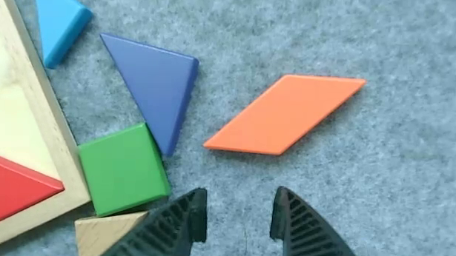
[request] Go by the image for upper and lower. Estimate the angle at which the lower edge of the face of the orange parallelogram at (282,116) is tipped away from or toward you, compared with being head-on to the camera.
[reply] 4° toward.
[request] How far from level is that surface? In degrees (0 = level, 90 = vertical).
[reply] 1°.
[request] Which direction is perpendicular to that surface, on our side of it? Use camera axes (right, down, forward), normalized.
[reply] [-0.12, -0.03, -0.99]
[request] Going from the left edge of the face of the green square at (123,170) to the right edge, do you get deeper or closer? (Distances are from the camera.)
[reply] Closer.
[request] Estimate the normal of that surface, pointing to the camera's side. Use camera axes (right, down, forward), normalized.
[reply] [-0.13, -0.06, -0.99]
